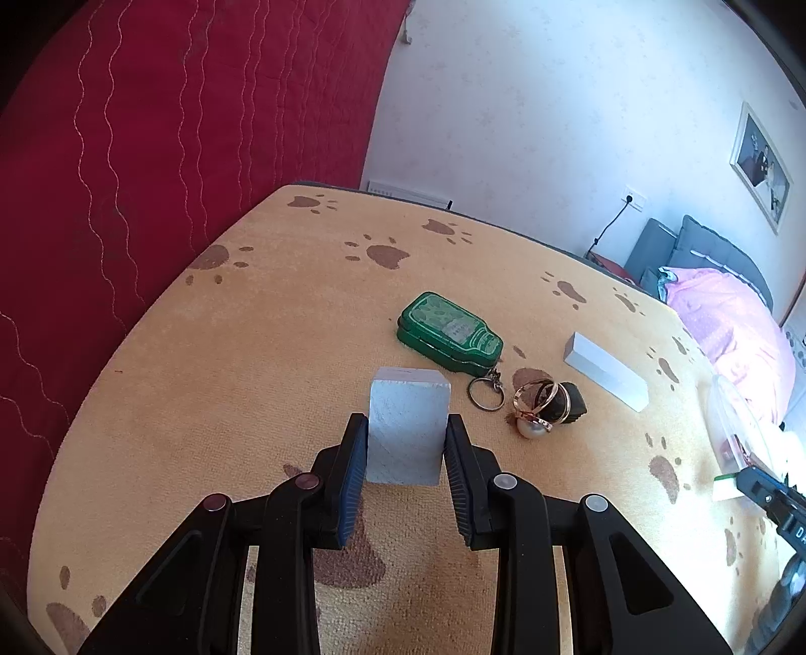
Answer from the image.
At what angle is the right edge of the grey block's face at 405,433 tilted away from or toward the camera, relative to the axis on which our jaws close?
Toward by 1°.
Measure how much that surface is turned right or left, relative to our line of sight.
0°.
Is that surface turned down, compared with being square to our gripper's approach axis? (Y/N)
N
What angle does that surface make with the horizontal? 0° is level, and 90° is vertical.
52°.
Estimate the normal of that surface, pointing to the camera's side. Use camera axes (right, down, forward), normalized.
[0.00, 0.03, -1.00]
